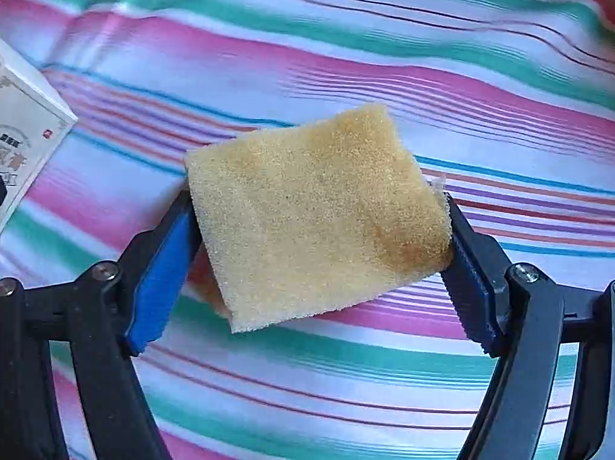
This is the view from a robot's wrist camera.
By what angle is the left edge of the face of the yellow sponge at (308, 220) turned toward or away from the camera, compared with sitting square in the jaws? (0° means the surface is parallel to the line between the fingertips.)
0°

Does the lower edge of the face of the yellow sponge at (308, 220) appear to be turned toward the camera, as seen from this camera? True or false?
true

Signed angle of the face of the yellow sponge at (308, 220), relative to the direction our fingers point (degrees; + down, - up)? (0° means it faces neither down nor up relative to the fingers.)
-42

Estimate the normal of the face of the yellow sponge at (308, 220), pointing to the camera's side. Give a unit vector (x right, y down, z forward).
(-0.02, -0.12, -0.99)

